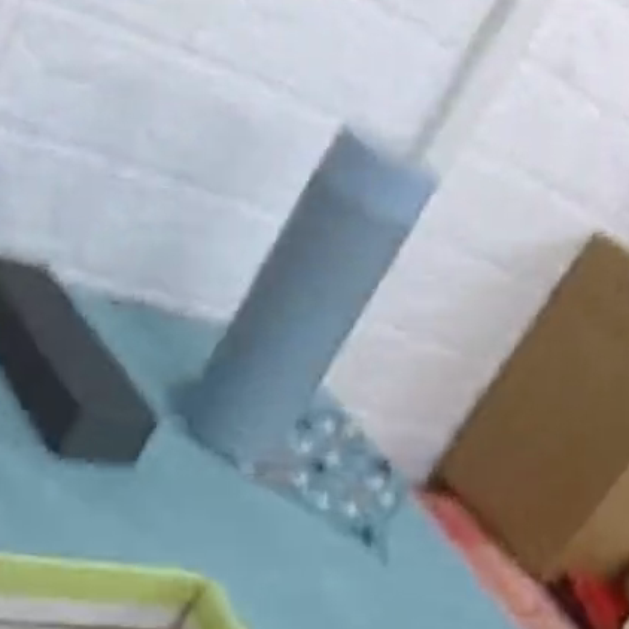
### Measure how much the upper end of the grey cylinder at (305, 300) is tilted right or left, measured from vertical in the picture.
29 degrees right

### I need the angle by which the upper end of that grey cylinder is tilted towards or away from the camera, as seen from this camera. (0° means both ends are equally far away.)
15 degrees towards

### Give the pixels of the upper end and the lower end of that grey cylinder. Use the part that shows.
(391, 148) and (219, 453)

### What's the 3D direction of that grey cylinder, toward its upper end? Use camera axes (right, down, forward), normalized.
[0.48, -0.84, -0.26]

